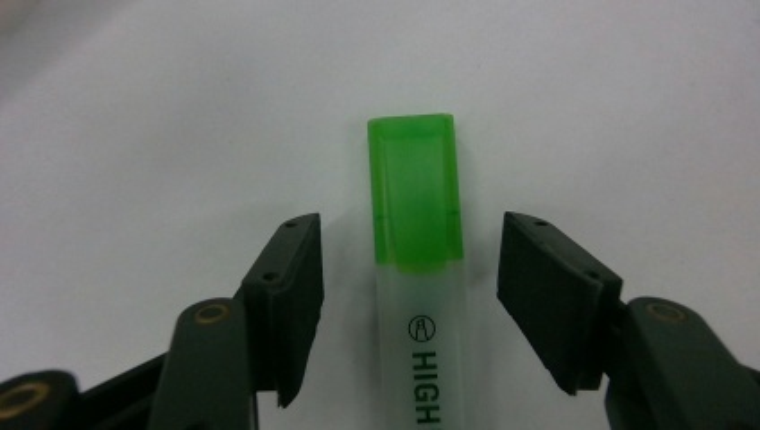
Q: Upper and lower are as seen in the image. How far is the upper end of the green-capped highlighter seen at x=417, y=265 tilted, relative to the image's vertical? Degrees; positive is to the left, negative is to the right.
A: 3
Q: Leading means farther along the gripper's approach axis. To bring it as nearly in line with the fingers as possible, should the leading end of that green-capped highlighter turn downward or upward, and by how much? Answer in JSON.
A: {"turn": "down", "degrees": 72}
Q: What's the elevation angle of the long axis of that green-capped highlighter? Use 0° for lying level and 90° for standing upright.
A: 0°.
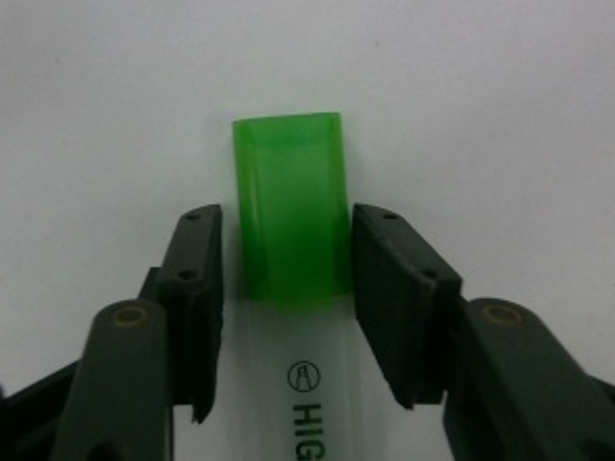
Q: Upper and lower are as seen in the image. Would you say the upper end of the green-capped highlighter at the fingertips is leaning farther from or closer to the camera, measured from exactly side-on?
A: Closer.
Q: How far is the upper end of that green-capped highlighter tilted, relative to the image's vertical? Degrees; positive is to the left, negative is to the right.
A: 3
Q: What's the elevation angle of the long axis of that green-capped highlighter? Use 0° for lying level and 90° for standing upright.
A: 4°.
